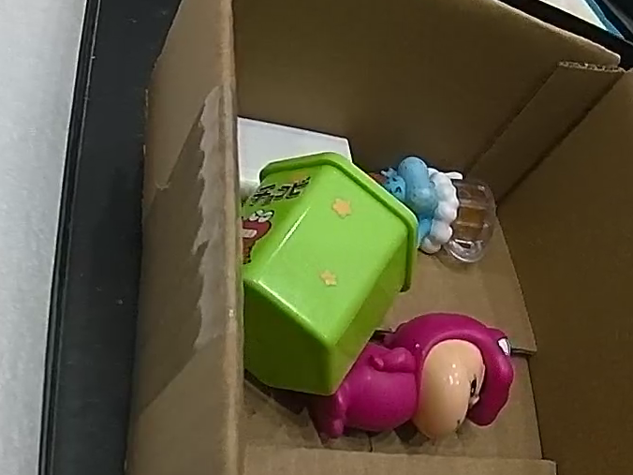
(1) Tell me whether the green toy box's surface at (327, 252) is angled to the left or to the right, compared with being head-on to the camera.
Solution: right
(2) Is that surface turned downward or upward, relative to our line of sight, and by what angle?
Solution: up by 25°
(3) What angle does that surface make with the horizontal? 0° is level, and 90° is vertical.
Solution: 7°
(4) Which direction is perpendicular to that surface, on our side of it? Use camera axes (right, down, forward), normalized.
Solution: (0.39, -0.40, -0.83)
